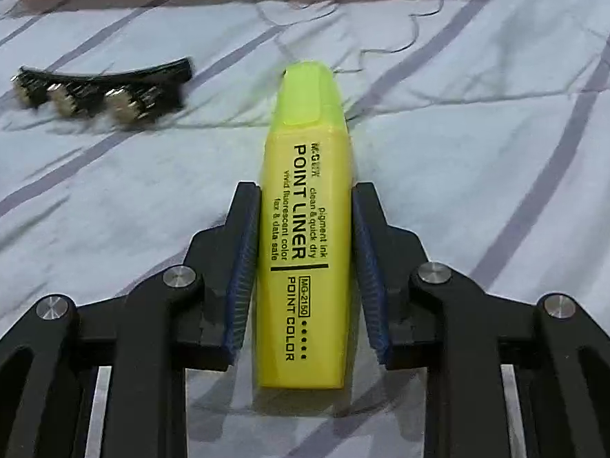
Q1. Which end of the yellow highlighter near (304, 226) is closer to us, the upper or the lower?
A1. Lower.

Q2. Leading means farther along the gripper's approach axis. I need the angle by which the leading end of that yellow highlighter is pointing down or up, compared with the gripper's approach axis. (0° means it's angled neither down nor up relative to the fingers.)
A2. Up by 39 deg.

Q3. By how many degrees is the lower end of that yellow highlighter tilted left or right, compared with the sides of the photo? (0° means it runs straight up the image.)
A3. Left by 2 deg.

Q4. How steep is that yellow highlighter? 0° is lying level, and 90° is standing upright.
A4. 7 deg.

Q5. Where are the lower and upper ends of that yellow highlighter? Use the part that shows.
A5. (299, 388) and (309, 61)

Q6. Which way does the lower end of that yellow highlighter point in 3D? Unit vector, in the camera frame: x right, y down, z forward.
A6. (-0.03, 0.95, -0.30)

